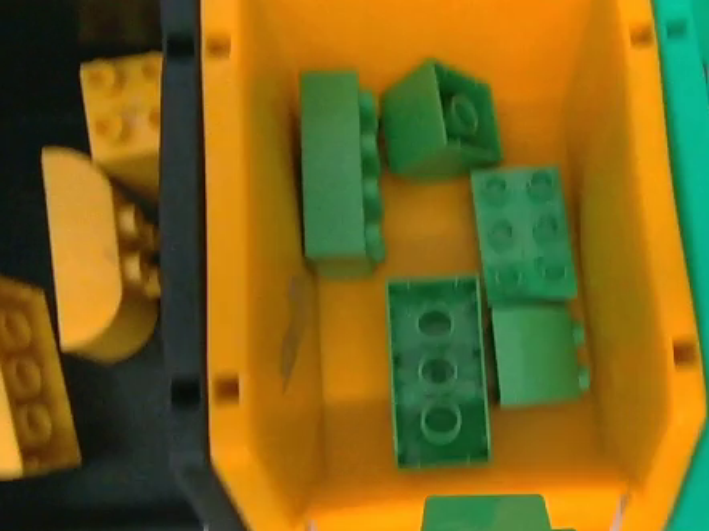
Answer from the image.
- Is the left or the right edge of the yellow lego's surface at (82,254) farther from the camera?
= left
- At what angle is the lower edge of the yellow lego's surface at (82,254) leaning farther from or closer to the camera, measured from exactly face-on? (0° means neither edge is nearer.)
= closer by 16 degrees
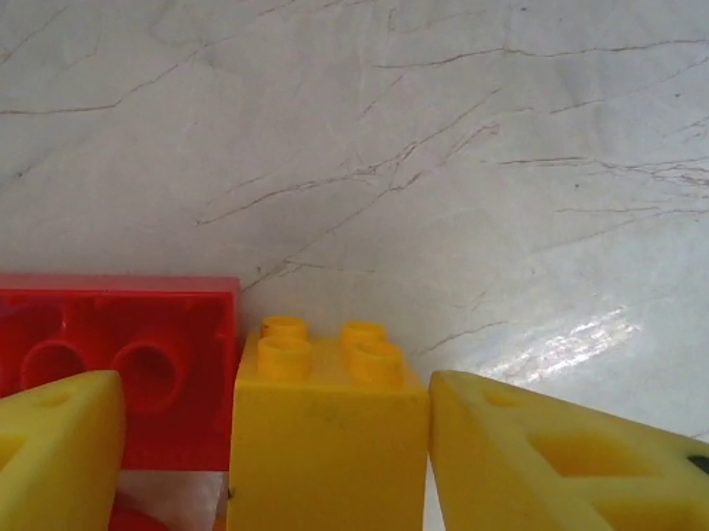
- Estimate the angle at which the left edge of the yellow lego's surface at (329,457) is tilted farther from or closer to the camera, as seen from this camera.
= closer by 5 degrees
